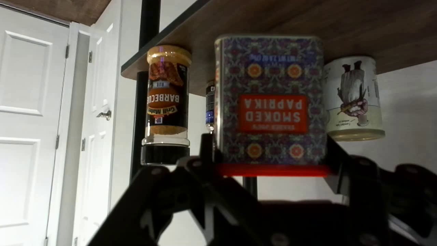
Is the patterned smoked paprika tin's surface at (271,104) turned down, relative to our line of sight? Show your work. Normal (right, down, forward): [0.01, -0.10, -0.99]
Result: no
